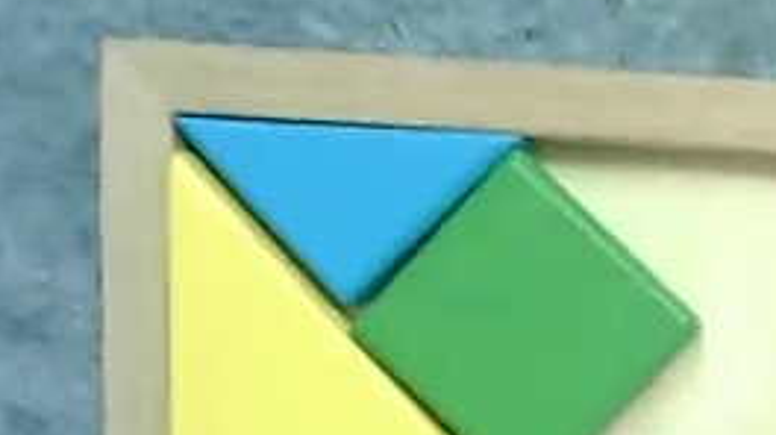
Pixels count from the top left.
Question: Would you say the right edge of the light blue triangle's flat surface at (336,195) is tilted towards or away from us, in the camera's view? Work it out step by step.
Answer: Normal (right, down, forward): x=-0.35, y=-0.17, z=-0.92
Result: Towards us

